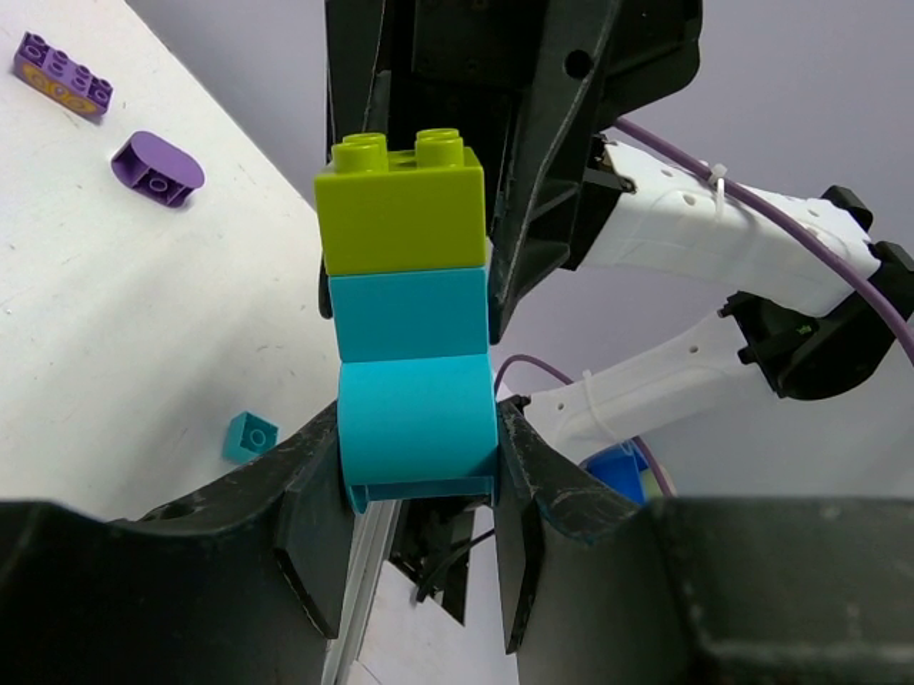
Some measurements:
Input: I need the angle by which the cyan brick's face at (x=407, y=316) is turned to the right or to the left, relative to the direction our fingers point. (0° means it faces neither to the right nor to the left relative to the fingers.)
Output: To the right by 2 deg
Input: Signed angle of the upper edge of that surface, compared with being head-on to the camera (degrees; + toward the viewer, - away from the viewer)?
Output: 25
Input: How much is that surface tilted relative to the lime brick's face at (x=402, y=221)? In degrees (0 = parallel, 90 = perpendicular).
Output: 0 deg
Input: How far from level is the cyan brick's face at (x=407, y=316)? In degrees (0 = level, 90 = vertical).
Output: 78 deg
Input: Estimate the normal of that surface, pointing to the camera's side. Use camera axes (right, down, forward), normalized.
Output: x=0.04, y=0.46, z=-0.89
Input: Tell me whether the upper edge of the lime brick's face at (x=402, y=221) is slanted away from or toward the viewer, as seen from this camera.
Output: Toward the viewer
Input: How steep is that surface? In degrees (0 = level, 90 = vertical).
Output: 78 deg
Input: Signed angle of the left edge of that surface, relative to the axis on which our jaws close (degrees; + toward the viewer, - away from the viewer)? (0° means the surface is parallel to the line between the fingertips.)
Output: 2
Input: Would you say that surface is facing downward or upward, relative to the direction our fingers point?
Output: Upward
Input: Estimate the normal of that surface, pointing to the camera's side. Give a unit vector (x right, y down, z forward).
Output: x=0.04, y=0.46, z=-0.89
